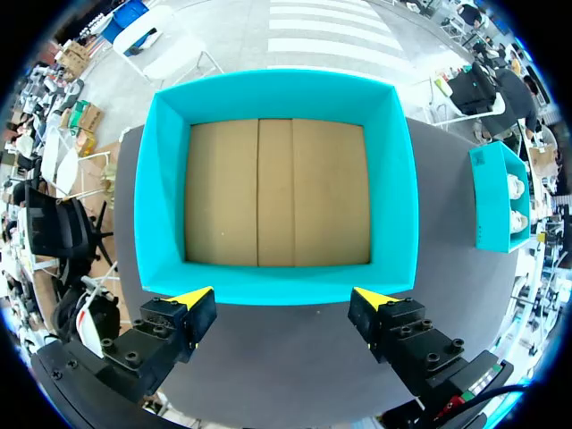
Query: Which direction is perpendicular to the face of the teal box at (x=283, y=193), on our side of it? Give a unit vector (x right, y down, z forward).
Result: (0.03, -0.01, -1.00)
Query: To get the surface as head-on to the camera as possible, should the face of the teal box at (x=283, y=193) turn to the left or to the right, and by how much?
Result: turn it 1 degree left
